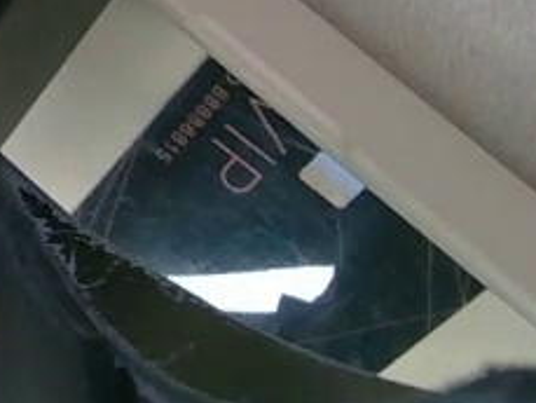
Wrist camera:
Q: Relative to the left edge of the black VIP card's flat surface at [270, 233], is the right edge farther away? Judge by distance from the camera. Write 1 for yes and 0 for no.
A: 0
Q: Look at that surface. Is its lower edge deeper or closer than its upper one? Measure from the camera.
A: Deeper
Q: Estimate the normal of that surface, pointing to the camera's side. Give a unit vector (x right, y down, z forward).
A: x=-0.21, y=0.40, z=-0.89
